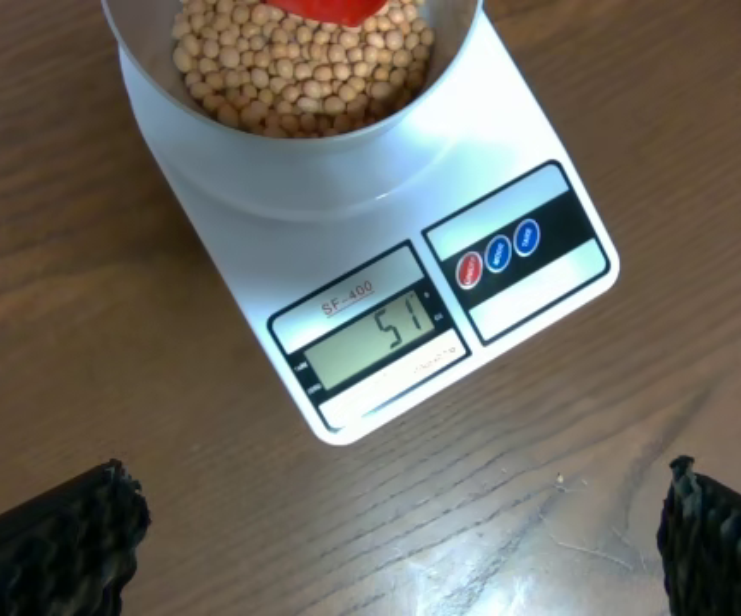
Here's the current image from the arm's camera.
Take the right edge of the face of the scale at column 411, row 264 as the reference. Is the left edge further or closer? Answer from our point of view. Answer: closer
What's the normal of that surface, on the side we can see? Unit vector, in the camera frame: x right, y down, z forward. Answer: x=0.08, y=0.01, z=-1.00
